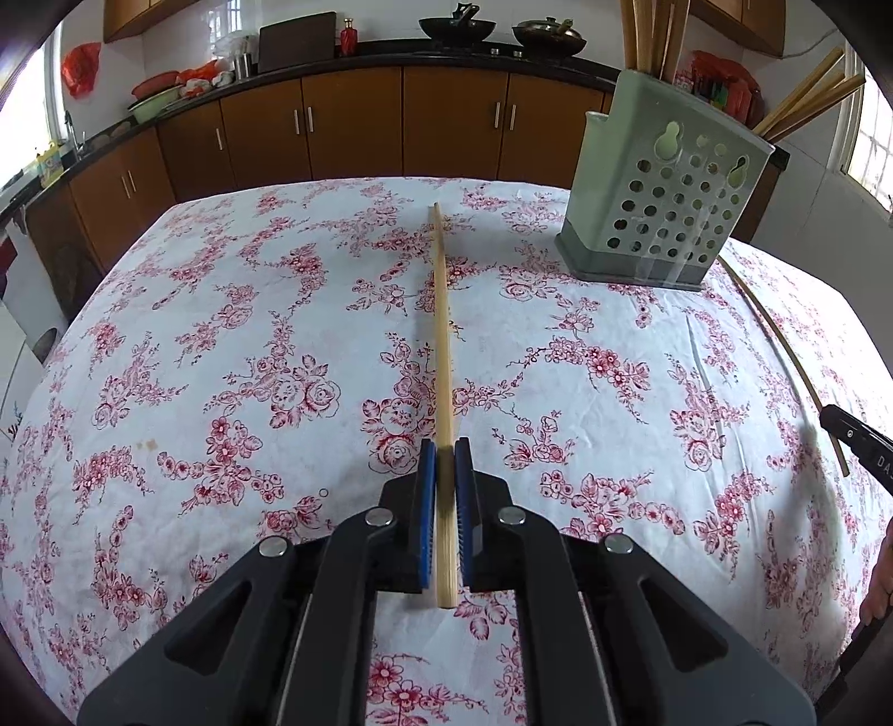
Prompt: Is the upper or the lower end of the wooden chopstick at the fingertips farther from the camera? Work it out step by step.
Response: Ends: lower (449, 608); upper (438, 203)
Axis, upper to lower (right, down, forward): x=0.03, y=0.79, z=-0.61
Result: Upper.

